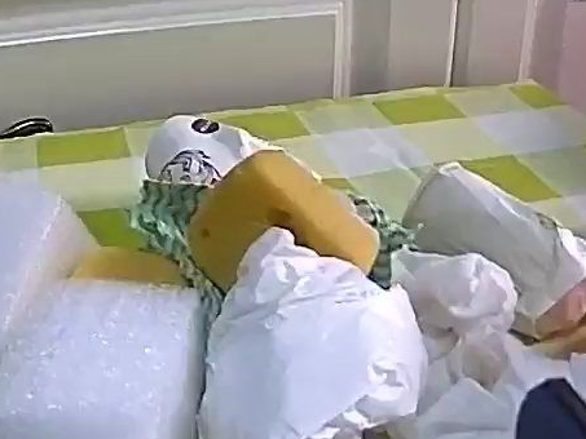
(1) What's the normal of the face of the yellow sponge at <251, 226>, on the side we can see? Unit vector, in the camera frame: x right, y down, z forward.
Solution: x=-0.36, y=0.21, z=-0.91
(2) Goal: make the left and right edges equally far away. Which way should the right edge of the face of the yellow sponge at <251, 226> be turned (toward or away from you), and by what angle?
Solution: turn it 25° away from me
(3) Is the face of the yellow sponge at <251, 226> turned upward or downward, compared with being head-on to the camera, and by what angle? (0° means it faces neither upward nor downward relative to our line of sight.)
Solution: 14° down
